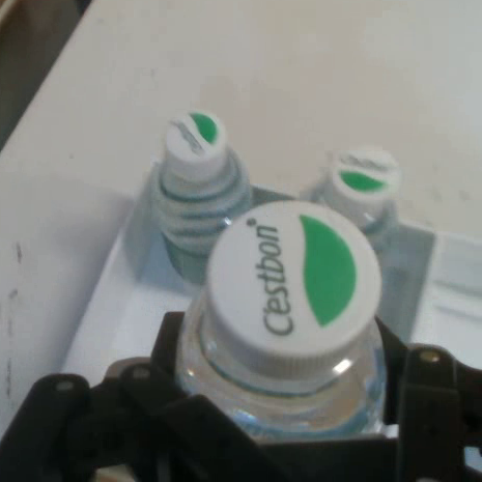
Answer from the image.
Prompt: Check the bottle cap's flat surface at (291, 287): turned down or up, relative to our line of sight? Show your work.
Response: Normal (right, down, forward): (0.06, -0.61, -0.79)
Result: Up

